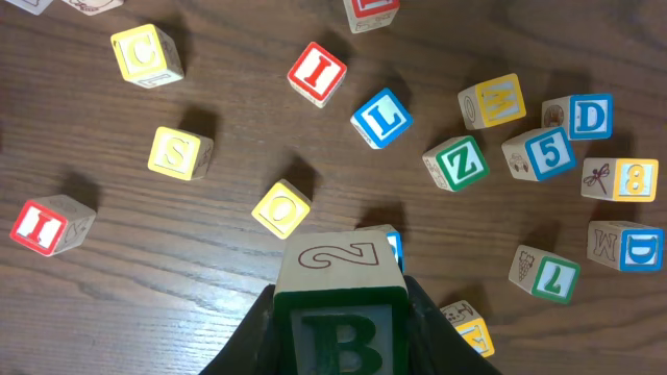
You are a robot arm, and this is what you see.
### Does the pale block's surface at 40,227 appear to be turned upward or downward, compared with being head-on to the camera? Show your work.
Normal (right, down, forward): [0.04, 0.09, -1.00]
Result: Downward

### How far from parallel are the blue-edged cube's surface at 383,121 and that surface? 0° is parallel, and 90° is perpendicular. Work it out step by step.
Normal (right, down, forward): [0.04, 0.10, -0.99]
Other normal: [0.04, 0.09, -1.00]
Result: 1°

